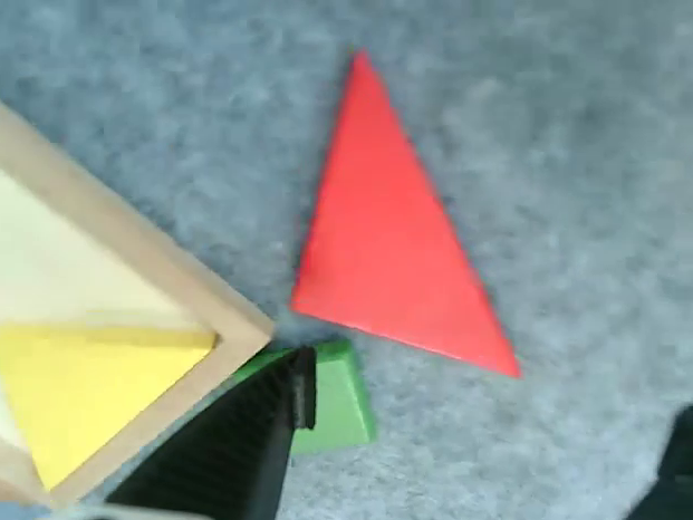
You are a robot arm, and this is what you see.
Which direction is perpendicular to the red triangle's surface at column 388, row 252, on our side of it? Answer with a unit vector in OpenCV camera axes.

x=-0.07, y=0.47, z=-0.88

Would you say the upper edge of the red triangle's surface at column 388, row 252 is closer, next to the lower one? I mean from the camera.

Yes.

